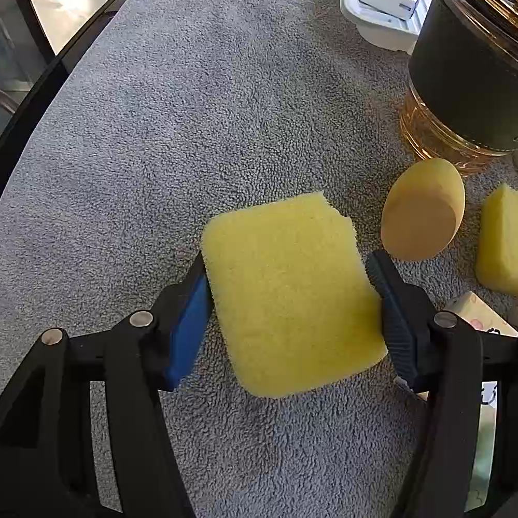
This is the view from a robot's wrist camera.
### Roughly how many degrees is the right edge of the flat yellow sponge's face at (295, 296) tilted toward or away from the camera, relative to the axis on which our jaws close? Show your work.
Normal (right, down, forward): [-0.03, -0.19, -0.98]
Line between the fingertips: [1.00, 0.02, -0.08]
Result: Away by 3°

